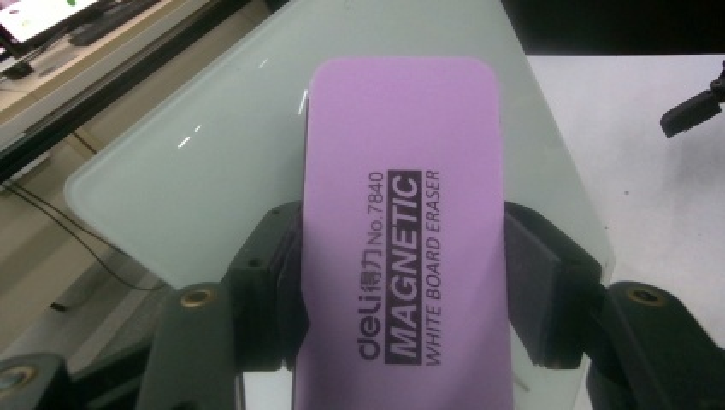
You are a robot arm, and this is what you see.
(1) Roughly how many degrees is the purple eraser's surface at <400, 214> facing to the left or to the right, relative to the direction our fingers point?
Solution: To the right by 3°.
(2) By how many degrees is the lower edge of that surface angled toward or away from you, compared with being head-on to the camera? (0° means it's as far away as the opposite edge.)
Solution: Toward me by 6°.
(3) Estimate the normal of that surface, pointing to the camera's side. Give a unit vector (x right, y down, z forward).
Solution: x=0.04, y=-0.13, z=-0.99
